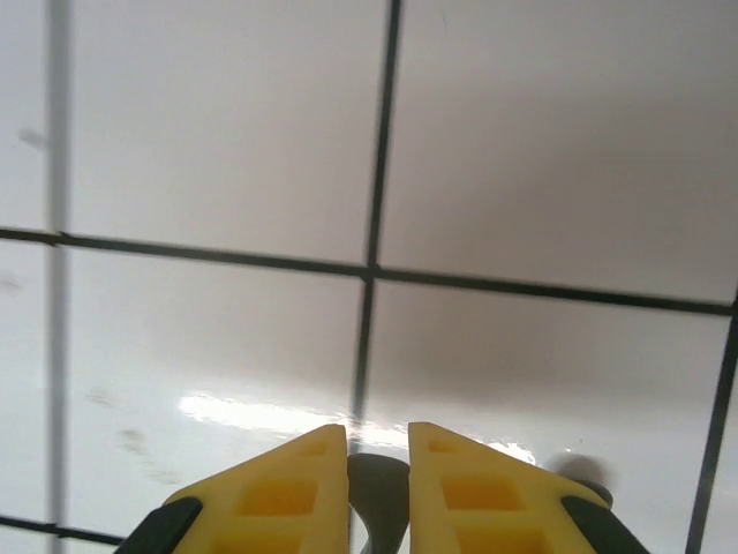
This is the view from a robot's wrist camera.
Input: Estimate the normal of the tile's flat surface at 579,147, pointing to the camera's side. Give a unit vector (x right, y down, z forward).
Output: x=-0.12, y=0.11, z=-0.99
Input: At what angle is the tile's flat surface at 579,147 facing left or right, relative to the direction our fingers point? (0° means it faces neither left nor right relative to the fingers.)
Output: 7° left.
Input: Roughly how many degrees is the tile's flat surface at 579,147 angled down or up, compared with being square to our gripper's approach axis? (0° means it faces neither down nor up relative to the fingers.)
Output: 20° up.
